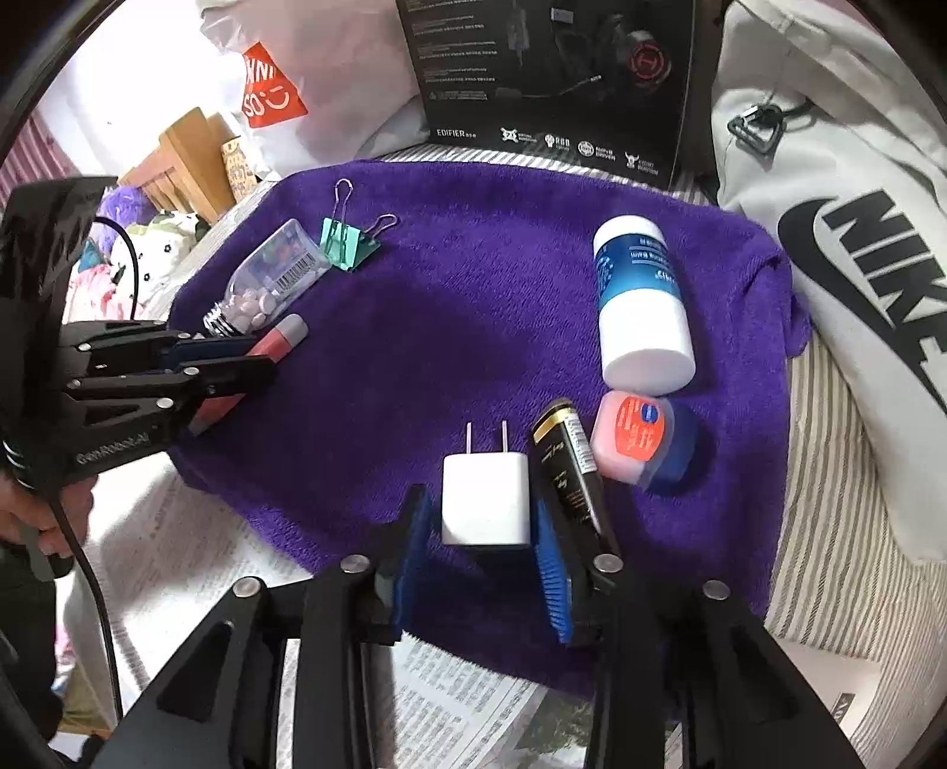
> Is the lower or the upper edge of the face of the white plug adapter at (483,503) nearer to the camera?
lower
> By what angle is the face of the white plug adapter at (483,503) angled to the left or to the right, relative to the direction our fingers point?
10° left
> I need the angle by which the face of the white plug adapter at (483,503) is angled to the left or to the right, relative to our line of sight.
7° left
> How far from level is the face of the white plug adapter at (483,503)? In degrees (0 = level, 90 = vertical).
4°
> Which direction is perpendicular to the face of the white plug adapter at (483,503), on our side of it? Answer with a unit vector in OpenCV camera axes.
(-0.15, -0.51, -0.85)
